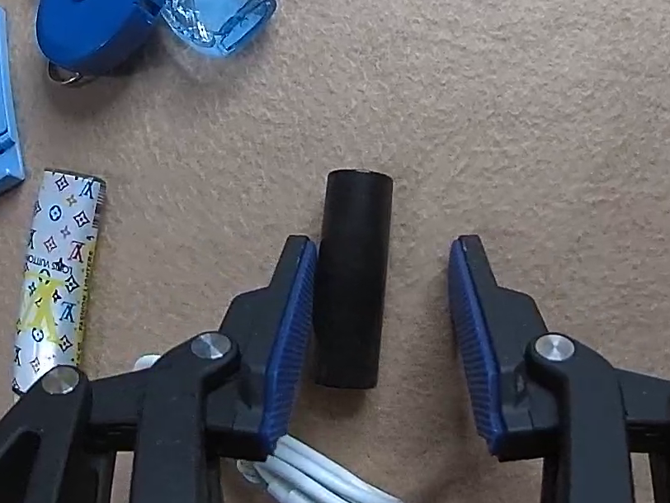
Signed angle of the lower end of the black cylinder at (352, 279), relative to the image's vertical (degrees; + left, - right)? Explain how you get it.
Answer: Ends: lower (341, 388); upper (363, 170)
Result: 6
